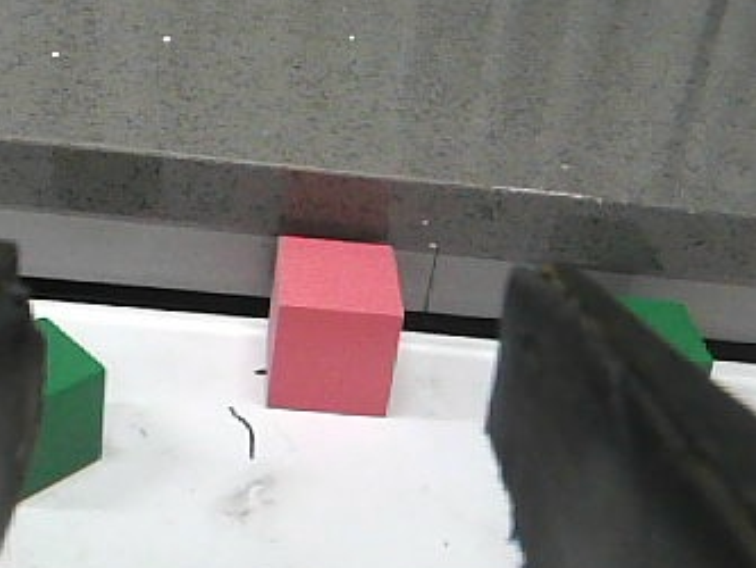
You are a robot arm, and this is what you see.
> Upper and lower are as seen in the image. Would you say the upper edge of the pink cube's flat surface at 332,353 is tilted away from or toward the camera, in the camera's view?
Toward.
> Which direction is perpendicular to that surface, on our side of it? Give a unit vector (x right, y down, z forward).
x=0.06, y=0.58, z=-0.82
